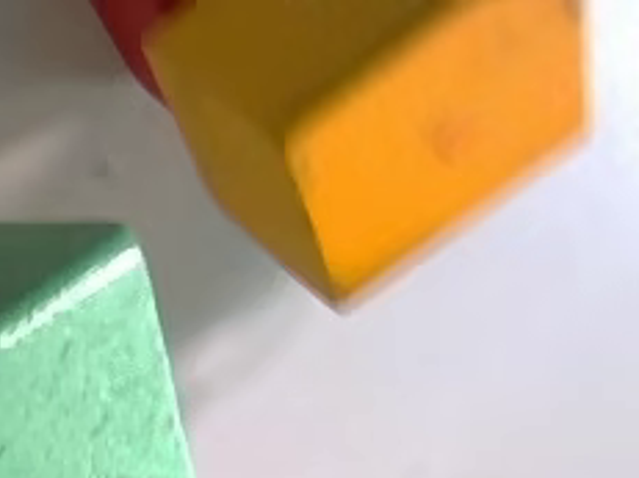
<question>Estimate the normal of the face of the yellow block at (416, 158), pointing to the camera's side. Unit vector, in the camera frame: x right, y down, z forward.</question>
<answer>x=0.53, y=0.47, z=-0.71</answer>
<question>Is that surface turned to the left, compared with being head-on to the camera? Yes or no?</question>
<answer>No.</answer>
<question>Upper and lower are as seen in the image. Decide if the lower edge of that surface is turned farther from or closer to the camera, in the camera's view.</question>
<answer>Farther.</answer>
